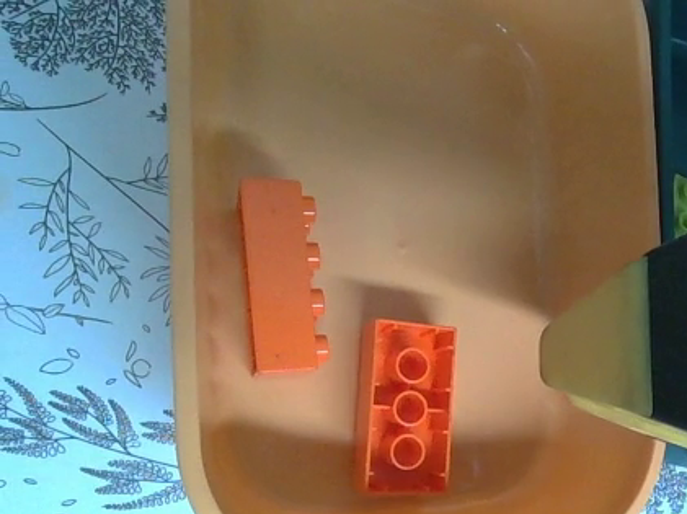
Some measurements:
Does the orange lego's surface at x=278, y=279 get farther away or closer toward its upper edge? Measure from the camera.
farther away
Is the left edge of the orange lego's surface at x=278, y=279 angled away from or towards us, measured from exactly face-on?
towards
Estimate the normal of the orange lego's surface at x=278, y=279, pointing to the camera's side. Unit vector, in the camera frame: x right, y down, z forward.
(0.23, -0.24, -0.94)
